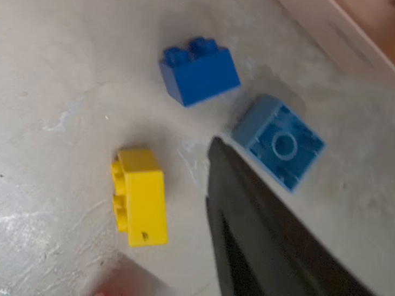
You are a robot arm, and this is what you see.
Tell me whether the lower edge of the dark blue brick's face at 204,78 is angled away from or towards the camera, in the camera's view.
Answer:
away from the camera
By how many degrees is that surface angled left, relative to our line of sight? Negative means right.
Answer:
-22
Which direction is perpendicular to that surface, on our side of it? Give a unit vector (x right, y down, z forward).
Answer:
x=0.34, y=0.32, z=-0.88
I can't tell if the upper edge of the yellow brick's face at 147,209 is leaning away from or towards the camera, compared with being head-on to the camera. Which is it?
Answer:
towards the camera
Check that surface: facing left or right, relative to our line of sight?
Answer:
right
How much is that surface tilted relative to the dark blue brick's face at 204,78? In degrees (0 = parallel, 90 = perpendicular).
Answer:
4 deg
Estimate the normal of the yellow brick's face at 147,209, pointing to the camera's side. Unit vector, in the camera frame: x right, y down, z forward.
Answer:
x=0.34, y=0.25, z=-0.90
